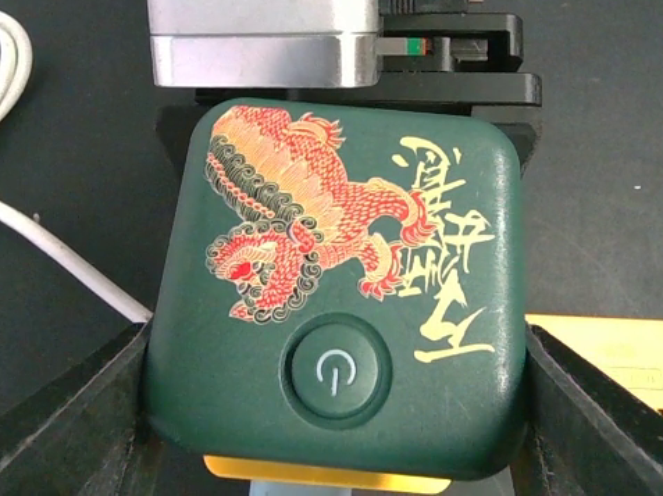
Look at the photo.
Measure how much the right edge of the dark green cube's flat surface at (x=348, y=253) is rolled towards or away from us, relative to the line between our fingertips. 0 degrees
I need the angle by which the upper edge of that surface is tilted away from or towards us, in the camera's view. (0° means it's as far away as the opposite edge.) 10 degrees away
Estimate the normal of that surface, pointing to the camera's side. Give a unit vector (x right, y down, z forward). x=-0.01, y=-0.18, z=-0.98
